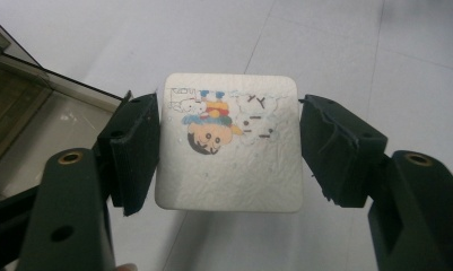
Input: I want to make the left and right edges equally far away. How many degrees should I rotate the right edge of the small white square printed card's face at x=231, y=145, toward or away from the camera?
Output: turn it 5 degrees toward the camera
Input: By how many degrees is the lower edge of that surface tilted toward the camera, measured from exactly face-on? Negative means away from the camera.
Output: 11
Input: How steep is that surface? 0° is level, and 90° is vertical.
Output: 11 degrees
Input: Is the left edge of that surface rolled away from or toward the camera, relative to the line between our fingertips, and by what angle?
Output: 1 degree toward the camera
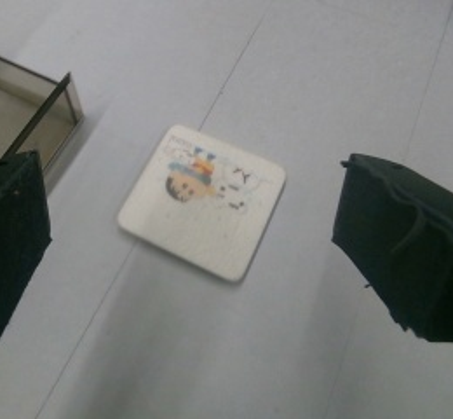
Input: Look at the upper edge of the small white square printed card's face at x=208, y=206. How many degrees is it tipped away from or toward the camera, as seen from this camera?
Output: 22 degrees away from the camera
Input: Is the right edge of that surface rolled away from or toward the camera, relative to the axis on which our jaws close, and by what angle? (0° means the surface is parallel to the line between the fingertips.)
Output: 1 degree toward the camera
